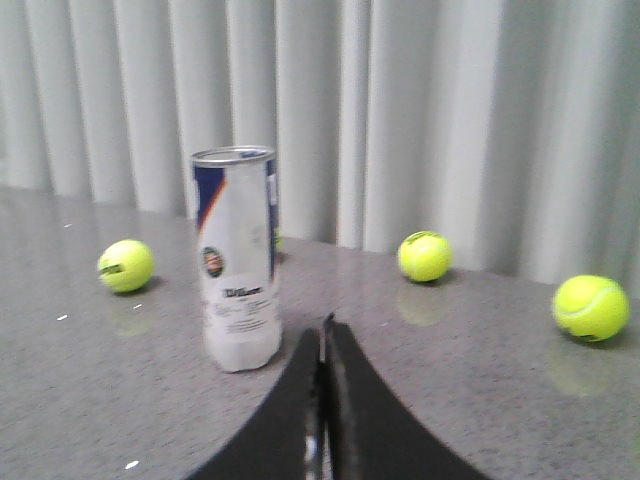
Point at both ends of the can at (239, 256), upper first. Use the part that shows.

(239, 146) and (239, 370)

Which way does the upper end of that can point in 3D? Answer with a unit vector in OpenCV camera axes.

(0.05, -0.94, -0.34)

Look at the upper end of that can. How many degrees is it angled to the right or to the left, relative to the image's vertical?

0°

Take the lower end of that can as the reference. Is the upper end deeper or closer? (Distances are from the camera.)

closer

